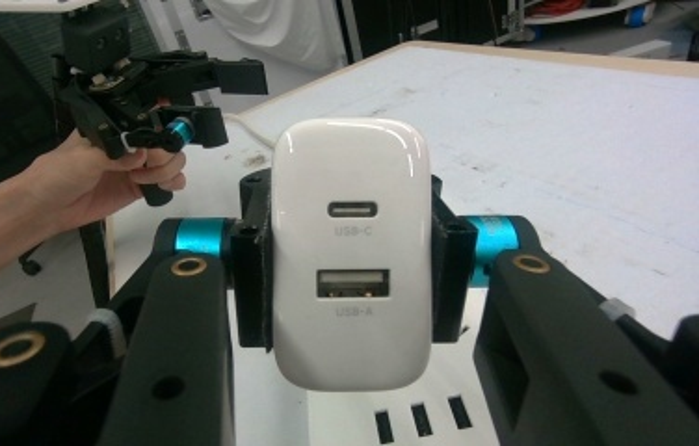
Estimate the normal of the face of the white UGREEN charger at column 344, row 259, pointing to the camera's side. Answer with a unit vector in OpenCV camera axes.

[0.05, -0.01, -1.00]

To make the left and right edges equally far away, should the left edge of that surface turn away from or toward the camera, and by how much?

Turn it away from the camera by 2°

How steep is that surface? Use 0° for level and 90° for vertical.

55°

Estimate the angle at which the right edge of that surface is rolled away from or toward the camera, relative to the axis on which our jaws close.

Toward by 4°

